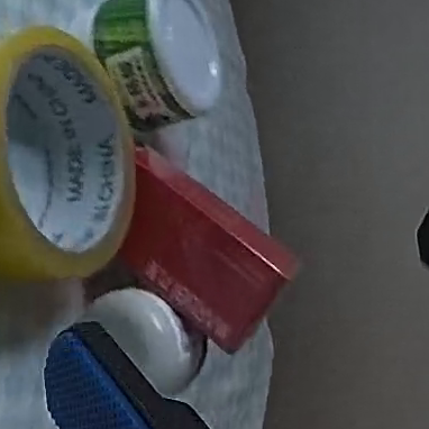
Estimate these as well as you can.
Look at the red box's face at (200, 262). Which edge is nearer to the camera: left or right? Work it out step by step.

Normal (right, down, forward): (-0.29, 0.15, -0.95)
Result: right

